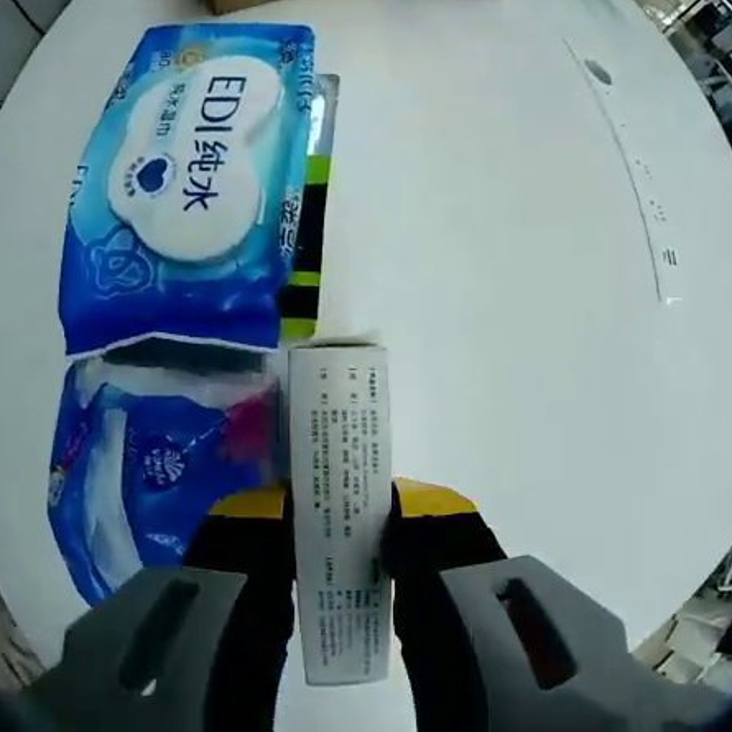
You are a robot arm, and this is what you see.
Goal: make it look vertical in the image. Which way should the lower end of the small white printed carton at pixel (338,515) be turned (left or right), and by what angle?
Turn it 1° left.
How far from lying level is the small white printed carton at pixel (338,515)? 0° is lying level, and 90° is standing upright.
6°.
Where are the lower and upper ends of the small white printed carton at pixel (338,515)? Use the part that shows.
(343,685) and (335,339)
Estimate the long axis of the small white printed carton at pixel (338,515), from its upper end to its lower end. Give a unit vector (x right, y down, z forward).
(0.03, 1.00, -0.09)
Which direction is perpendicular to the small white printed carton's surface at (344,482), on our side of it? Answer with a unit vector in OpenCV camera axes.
(0.14, -0.09, -0.99)
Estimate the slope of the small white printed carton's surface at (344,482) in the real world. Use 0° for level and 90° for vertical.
6°.
